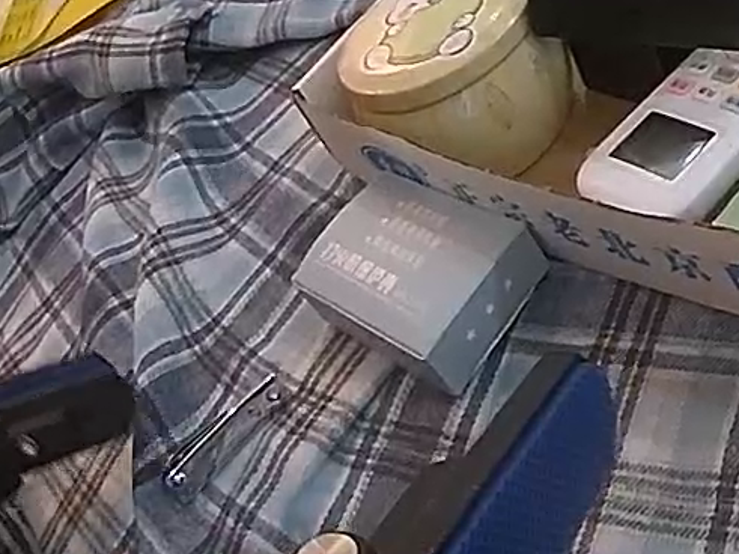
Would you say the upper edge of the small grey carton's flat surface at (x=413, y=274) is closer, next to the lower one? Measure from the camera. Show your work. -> Normal (right, down, forward): x=-0.47, y=-0.59, z=-0.65
Result: no
